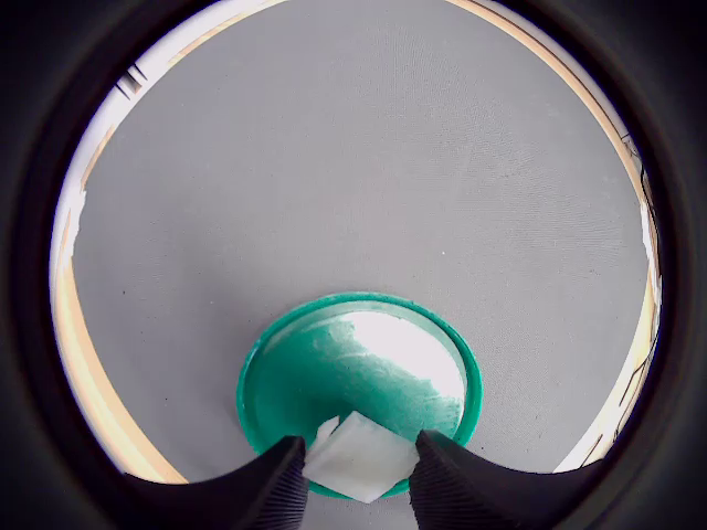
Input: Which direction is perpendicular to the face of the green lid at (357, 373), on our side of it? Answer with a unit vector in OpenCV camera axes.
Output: (0.01, -0.07, -1.00)
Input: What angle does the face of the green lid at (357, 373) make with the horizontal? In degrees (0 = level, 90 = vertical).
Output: 1°
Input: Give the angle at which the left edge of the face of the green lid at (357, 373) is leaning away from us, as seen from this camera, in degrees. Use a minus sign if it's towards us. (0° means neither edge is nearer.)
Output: -1
